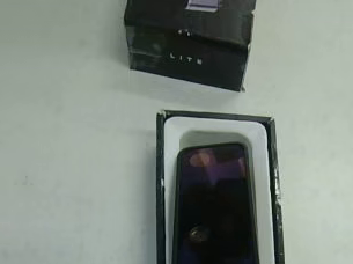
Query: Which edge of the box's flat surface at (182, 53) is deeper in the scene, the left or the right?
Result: the left edge
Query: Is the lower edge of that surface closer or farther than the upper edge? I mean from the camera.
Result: farther
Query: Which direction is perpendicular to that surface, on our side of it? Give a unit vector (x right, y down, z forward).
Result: [-0.17, 0.78, -0.61]
